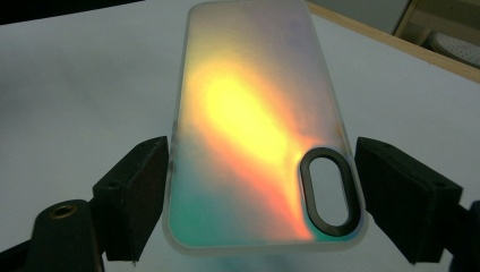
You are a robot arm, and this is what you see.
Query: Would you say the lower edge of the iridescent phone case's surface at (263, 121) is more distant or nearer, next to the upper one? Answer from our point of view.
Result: Nearer.
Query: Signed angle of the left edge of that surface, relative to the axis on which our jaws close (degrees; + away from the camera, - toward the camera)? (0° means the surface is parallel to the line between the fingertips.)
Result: 2
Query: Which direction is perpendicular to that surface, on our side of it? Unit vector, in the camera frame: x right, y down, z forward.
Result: x=-0.02, y=-0.49, z=-0.87
